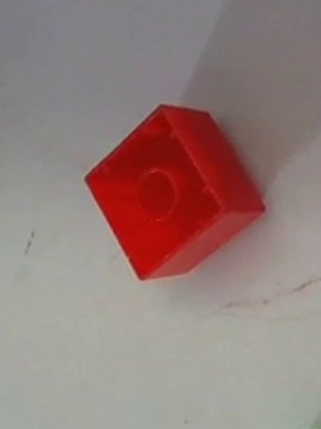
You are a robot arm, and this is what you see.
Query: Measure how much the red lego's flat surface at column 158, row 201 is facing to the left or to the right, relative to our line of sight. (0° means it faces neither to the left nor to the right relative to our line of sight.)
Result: left by 35°
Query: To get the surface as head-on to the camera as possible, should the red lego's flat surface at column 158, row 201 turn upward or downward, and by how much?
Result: 0°
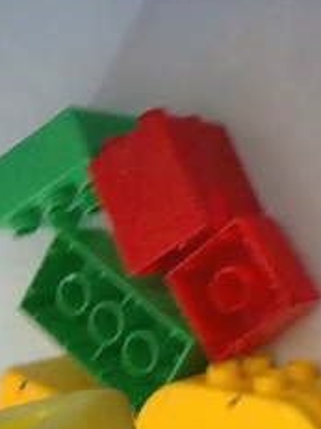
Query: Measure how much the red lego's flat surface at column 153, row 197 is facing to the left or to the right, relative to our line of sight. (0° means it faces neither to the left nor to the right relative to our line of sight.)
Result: left by 40°
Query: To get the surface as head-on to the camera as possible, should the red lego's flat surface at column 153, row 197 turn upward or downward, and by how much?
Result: turn it down by 2°
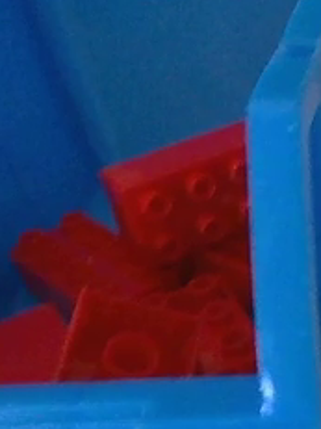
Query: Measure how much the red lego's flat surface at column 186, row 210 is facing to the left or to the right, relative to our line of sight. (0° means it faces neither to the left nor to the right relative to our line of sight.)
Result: right by 21°
